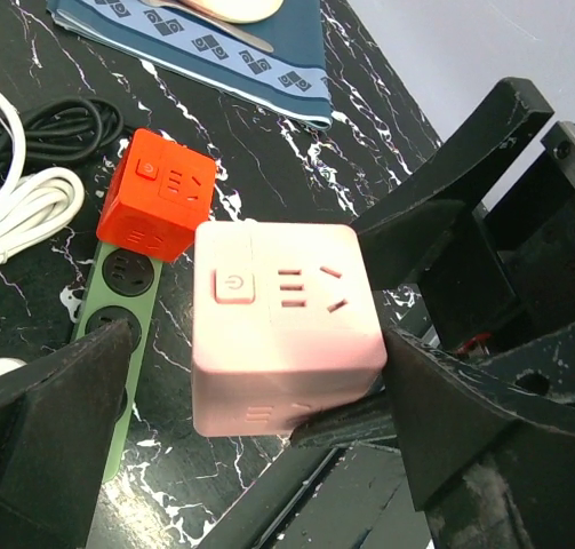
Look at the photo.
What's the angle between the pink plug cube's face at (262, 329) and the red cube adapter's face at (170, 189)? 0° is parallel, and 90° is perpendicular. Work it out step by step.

Normal (right, down, forward): x=0.17, y=-0.59, z=-0.79
Other normal: x=0.56, y=-0.31, z=-0.77
Result: 28 deg.

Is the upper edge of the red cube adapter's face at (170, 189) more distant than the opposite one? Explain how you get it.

Normal (right, down, forward): x=0.56, y=-0.31, z=-0.77
Result: Yes.

